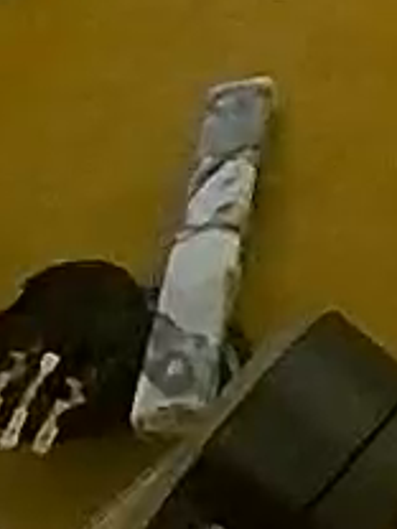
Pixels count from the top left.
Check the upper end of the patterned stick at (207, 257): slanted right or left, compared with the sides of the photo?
right
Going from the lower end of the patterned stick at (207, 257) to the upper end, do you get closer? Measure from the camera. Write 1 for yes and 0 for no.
0
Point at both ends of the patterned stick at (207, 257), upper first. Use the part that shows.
(245, 76) and (175, 440)
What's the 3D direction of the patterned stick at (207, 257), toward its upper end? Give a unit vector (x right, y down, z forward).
x=0.10, y=-0.64, z=0.76
